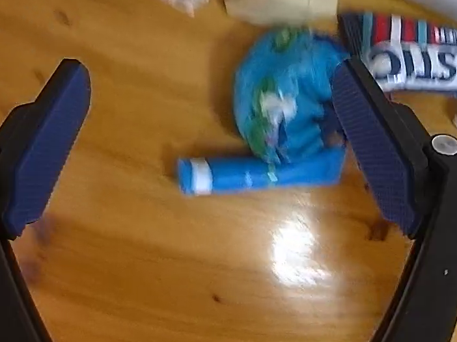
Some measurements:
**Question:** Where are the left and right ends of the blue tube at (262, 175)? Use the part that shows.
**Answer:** (176, 175) and (347, 169)

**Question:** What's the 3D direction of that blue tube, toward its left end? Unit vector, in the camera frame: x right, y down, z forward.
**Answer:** x=-0.96, y=-0.01, z=-0.27

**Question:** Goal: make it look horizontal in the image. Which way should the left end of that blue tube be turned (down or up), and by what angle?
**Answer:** turn it up by 2 degrees

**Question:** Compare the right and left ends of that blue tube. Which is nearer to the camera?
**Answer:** the left end

